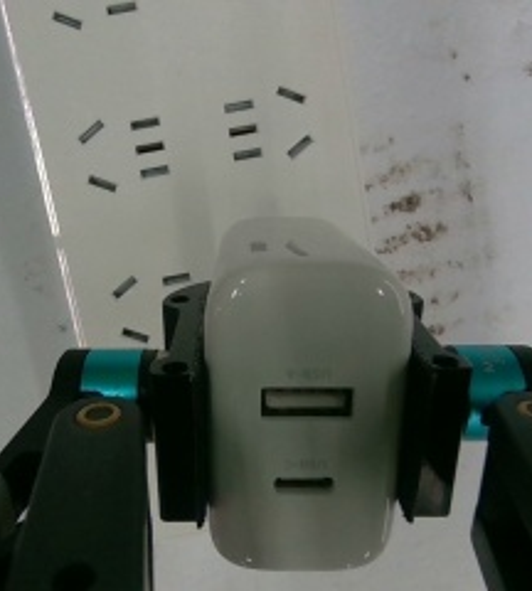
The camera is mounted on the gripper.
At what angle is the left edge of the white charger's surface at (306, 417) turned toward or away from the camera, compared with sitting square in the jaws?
0 deg

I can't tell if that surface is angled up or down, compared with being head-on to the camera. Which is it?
down

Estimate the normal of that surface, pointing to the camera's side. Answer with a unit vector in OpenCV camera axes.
(0.07, 0.26, -0.96)

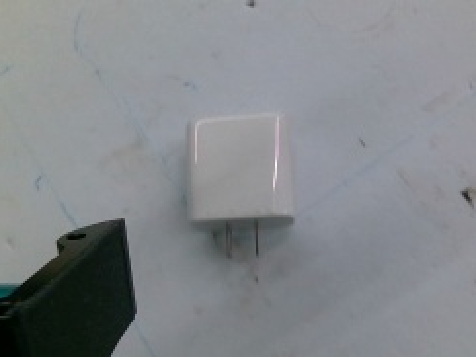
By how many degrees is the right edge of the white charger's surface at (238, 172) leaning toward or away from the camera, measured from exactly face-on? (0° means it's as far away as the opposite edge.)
toward the camera by 8 deg

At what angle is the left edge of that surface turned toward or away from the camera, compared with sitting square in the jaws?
away from the camera by 2 deg

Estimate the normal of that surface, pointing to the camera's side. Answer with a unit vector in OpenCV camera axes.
(-0.13, -0.32, -0.94)

